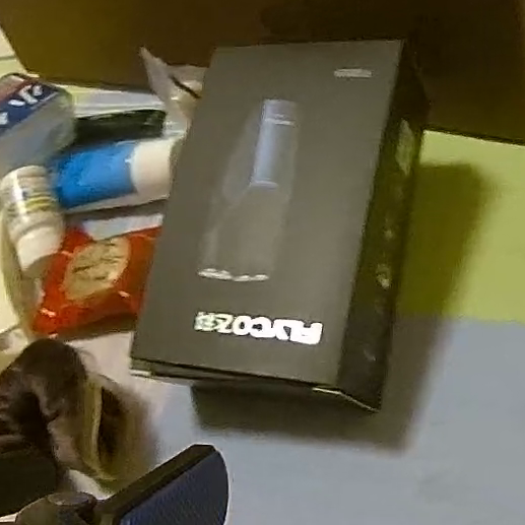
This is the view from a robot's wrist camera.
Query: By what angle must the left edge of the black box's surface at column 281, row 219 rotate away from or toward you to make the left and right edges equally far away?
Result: Turn it toward me by 24 degrees
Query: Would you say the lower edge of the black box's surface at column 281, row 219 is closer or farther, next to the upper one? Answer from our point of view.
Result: Closer
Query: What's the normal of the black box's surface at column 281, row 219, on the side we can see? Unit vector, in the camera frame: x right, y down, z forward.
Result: [-0.39, -0.36, -0.85]
